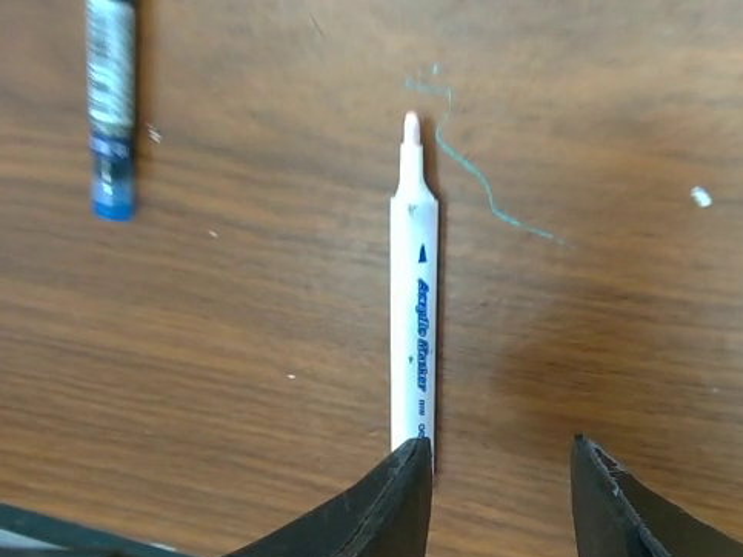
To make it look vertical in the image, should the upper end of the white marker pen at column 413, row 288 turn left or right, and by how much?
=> Turn it right by 1°
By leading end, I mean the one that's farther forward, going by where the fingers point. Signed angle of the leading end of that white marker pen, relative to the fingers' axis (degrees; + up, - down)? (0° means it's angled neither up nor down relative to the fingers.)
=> 63
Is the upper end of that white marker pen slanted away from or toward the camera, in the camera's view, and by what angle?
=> Toward by 16°
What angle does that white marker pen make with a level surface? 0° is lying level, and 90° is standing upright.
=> 1°
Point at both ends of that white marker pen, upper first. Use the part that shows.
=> column 410, row 112 and column 416, row 452
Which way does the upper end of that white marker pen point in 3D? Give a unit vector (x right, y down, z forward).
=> x=-0.03, y=-0.97, z=-0.24
